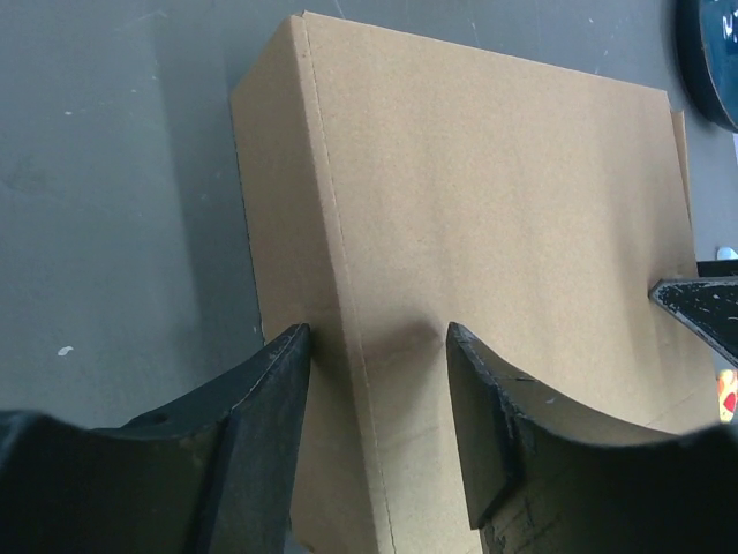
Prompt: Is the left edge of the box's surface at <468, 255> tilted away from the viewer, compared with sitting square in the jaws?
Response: no

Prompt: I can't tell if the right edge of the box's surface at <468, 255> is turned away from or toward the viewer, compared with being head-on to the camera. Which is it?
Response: away from the viewer

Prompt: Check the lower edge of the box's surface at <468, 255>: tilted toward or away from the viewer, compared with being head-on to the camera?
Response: toward the viewer

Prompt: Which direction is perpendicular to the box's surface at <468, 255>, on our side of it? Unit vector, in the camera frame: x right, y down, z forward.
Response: (0.55, -0.09, -0.83)

